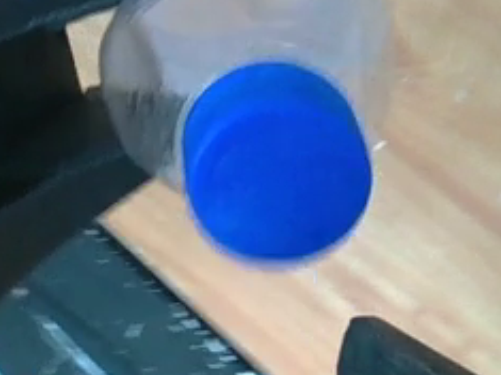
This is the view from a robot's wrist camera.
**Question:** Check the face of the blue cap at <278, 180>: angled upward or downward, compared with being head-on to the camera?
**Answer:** Down.

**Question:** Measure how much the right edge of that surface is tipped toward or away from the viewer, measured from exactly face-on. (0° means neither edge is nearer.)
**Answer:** 5 degrees away.

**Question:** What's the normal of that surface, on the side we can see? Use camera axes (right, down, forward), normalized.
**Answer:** (0.05, 0.36, -0.93)

